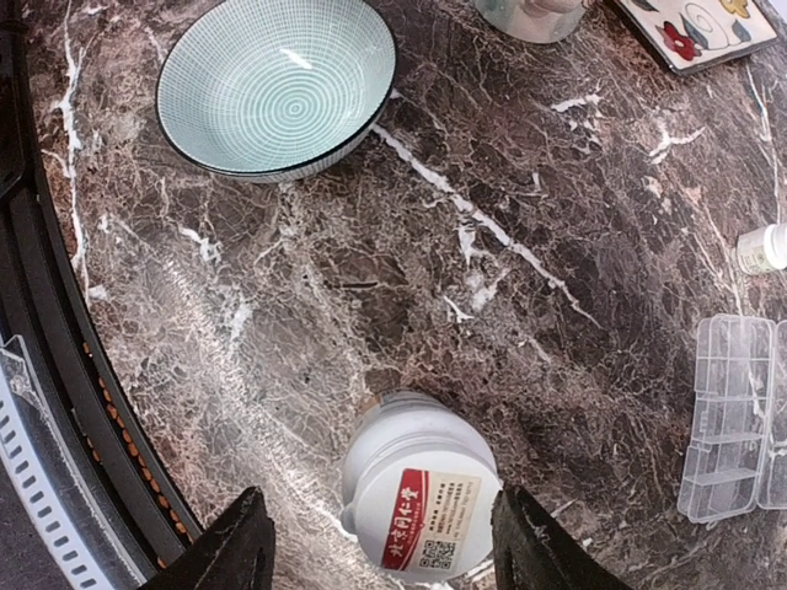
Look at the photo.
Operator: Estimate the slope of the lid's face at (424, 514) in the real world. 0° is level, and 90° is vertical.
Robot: 5°
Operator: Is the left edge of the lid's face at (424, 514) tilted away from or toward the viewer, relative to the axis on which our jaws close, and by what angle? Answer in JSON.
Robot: {"direction": "away", "degrees": 1}
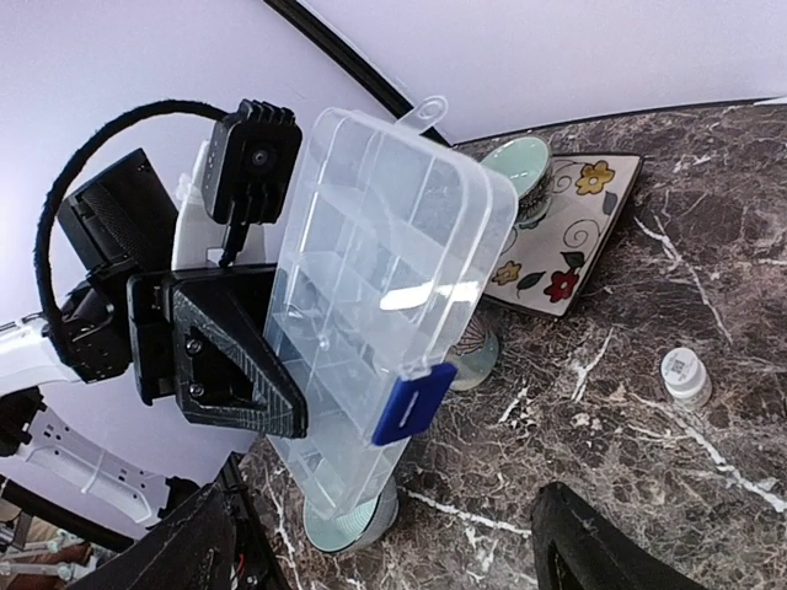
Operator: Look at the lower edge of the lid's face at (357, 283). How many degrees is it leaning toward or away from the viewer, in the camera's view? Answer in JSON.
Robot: {"direction": "away", "degrees": 7}
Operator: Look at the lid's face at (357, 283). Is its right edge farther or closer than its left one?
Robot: closer
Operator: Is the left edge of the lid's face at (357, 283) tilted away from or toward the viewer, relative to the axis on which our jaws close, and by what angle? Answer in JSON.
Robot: {"direction": "away", "degrees": 47}
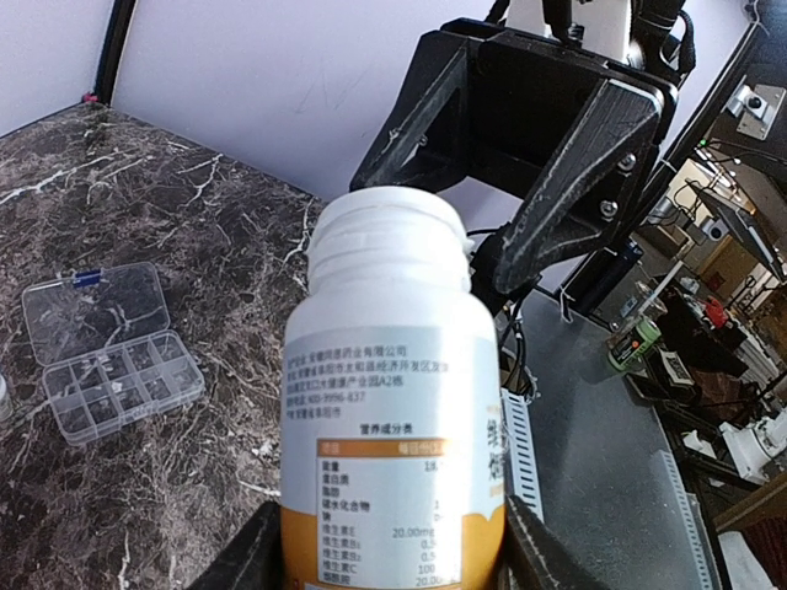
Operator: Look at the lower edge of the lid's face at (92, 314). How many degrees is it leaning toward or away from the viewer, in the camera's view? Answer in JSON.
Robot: {"direction": "toward", "degrees": 42}
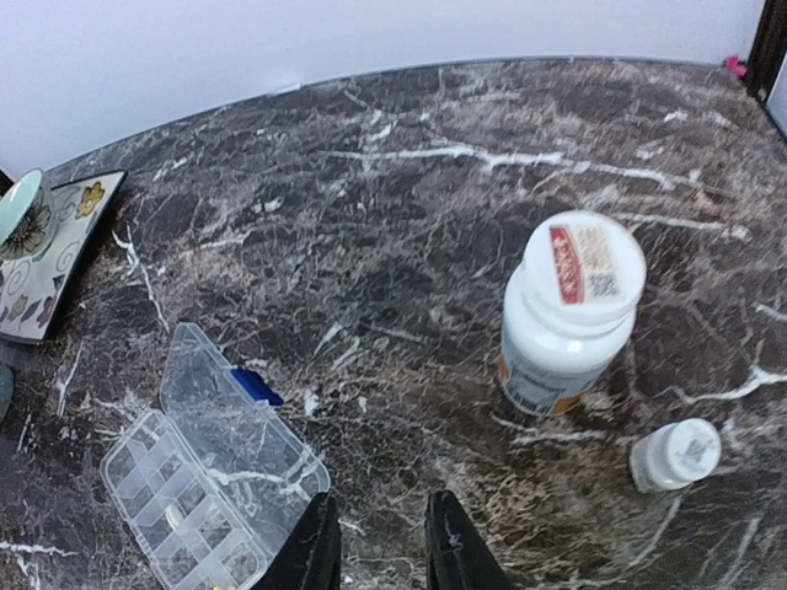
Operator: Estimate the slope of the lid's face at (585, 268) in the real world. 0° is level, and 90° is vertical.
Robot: 2°
